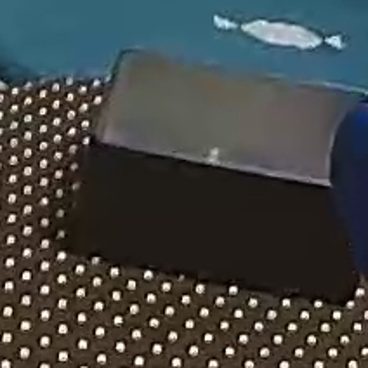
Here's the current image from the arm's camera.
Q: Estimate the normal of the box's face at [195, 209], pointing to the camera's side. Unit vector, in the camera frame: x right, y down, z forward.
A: [-0.10, 0.55, -0.83]
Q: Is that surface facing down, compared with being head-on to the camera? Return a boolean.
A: true
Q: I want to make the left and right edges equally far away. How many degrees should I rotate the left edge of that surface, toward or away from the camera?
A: turn it 6° toward the camera
